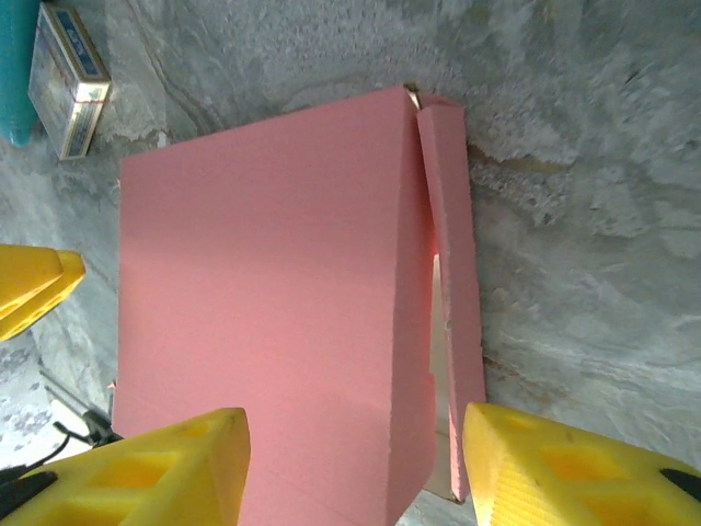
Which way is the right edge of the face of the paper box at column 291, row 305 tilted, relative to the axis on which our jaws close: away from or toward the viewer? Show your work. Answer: Normal (right, down, forward): x=-0.64, y=0.05, z=-0.77
Line between the fingertips: x=1.00, y=-0.02, z=-0.01
Result: toward the viewer
